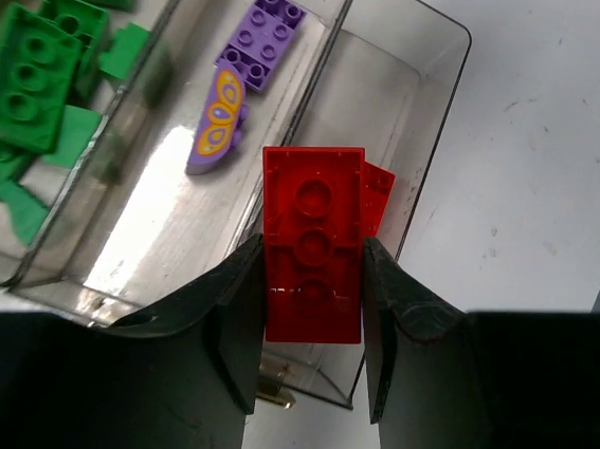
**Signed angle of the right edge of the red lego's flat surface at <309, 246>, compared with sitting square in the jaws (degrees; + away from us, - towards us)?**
2

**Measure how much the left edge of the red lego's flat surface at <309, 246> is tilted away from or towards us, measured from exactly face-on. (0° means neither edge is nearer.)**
Away by 2°.

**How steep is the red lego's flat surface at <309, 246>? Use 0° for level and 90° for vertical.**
19°.

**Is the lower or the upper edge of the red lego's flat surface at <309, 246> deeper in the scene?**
Lower.

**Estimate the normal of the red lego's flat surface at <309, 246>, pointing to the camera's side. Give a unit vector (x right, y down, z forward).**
[-0.05, 0.14, -0.99]

